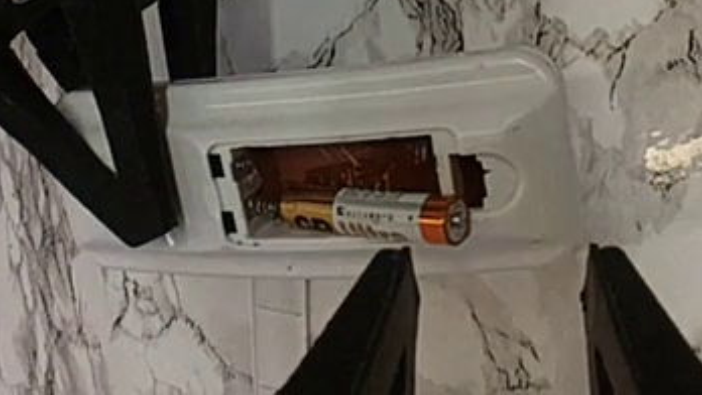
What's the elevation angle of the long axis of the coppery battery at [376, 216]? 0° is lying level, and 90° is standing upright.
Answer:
2 degrees
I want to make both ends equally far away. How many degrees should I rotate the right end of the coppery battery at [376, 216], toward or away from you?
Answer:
turn it away from me by 34 degrees
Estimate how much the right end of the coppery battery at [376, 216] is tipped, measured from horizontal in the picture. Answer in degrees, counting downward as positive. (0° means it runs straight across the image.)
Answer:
6
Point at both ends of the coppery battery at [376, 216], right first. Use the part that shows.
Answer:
[471, 224] and [281, 204]
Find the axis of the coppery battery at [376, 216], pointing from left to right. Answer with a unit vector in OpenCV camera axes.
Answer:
x=0.81, y=0.07, z=-0.58
